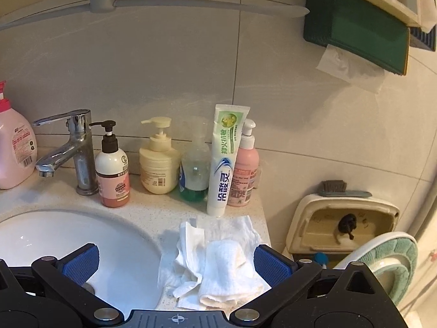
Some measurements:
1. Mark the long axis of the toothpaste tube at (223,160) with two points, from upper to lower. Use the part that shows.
(229,104) and (215,216)
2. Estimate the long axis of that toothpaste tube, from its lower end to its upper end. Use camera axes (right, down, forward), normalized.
[0.11, -0.93, -0.35]
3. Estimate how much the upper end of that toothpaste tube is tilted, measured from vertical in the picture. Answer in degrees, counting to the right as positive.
7
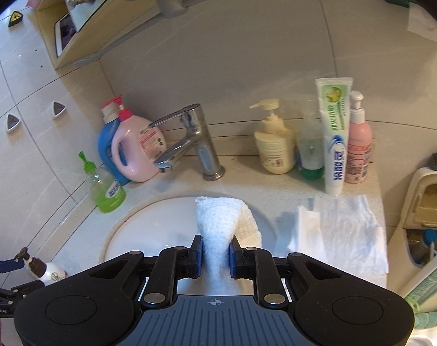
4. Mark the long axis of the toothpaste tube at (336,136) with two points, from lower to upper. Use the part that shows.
(332,195) and (332,76)
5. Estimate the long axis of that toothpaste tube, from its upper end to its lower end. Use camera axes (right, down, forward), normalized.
[0.24, 0.85, 0.48]
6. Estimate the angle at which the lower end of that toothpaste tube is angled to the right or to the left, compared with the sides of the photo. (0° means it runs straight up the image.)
0 degrees
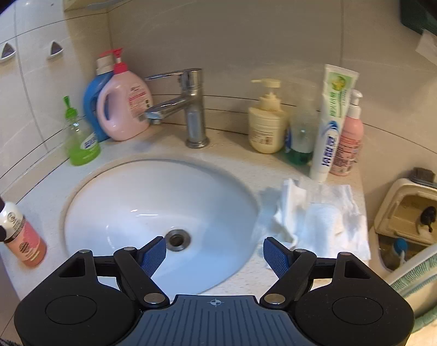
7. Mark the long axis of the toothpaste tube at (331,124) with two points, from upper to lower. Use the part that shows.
(340,67) and (316,181)
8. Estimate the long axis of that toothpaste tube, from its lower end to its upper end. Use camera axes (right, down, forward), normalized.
[0.01, -0.85, -0.53]
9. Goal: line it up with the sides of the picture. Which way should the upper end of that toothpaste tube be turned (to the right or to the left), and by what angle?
Turn it 12 degrees left
